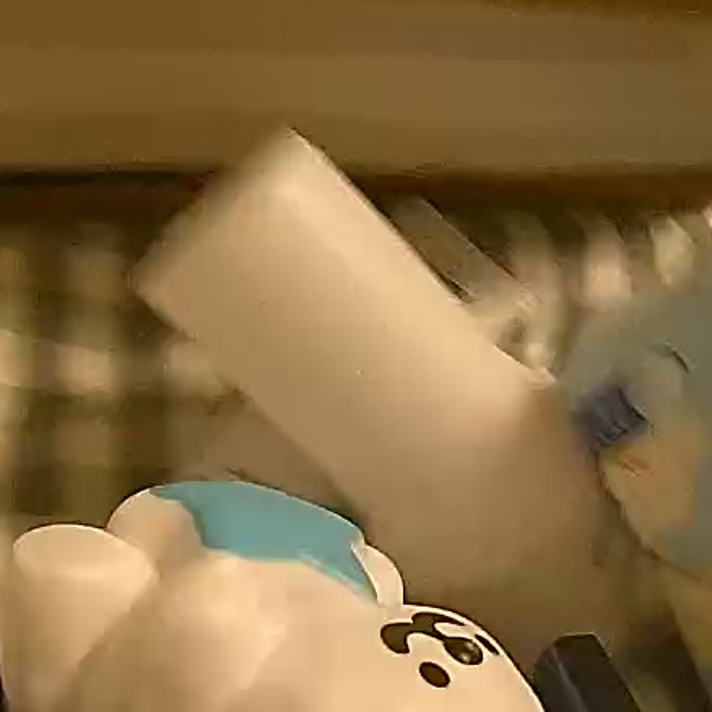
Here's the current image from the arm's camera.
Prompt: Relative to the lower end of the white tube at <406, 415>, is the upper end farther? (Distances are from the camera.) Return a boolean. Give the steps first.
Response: Ends: upper <205, 193>; lower <602, 640>
Axis, lower to upper (right, down, forward): x=-0.66, y=-0.73, z=-0.17
Result: false

